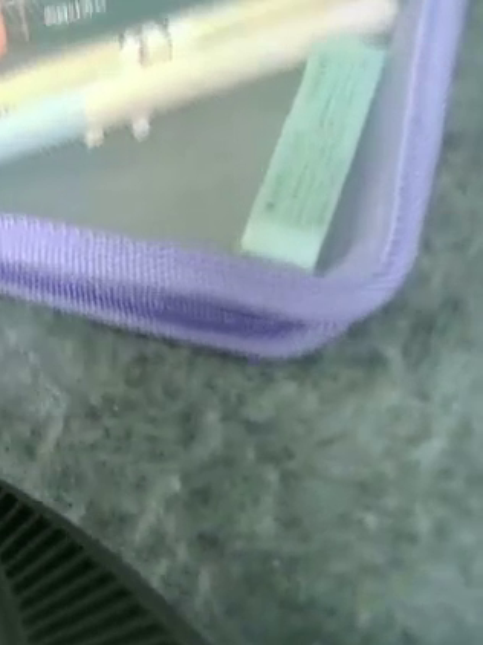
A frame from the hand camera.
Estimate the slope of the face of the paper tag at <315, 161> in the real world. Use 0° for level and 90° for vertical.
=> 2 degrees
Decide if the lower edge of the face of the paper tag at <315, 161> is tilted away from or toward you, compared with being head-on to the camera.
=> toward
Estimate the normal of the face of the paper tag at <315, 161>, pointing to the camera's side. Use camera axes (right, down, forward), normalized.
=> [0.19, -0.37, -0.91]
